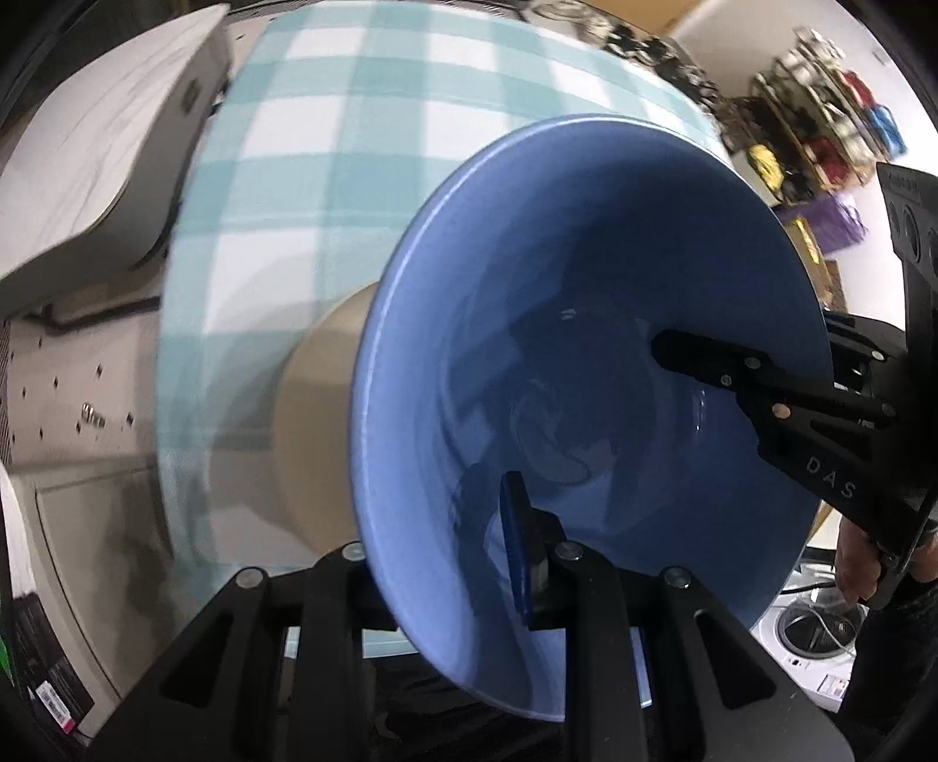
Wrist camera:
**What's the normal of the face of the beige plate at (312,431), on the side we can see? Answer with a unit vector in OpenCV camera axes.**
[0.44, 0.01, -0.90]

